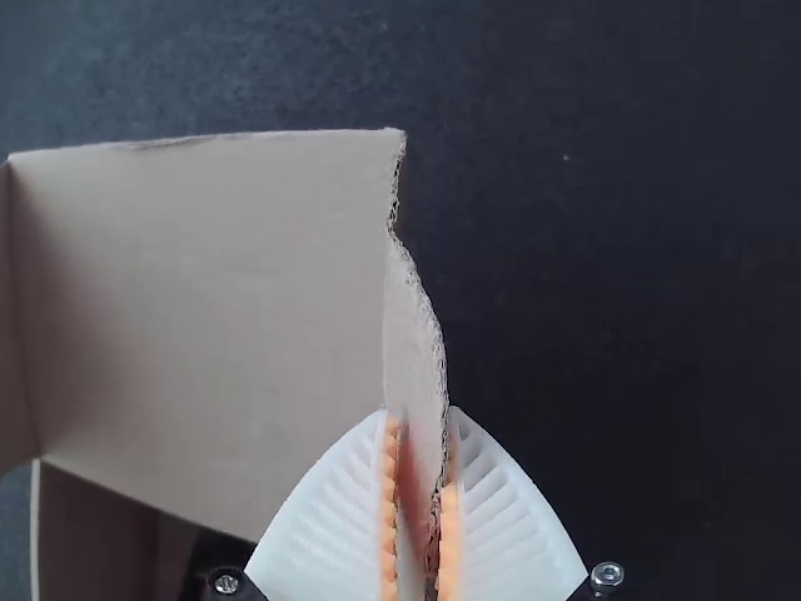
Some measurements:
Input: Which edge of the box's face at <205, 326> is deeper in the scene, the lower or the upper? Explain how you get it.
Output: Normal (right, down, forward): (-0.33, 0.13, -0.94)
Result: the lower edge
